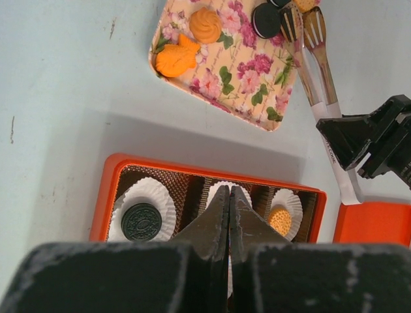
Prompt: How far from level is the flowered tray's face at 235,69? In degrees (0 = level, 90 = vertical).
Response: 1 deg.

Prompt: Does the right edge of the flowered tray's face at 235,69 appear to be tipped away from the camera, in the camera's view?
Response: Yes.

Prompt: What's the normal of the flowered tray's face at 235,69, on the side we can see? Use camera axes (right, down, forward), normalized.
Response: [0.47, 0.15, -0.87]

